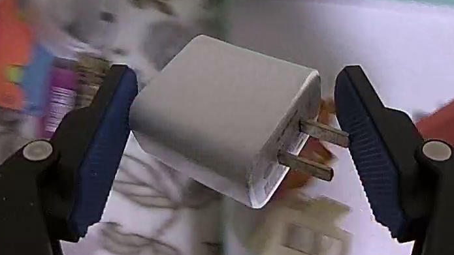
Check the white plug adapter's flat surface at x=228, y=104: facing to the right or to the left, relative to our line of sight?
left

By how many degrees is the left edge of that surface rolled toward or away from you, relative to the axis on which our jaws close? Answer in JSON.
{"direction": "away", "degrees": 9}

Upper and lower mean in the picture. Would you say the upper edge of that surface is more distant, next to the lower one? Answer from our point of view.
yes

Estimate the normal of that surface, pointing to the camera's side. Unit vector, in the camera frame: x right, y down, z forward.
(-0.16, -0.42, -0.89)

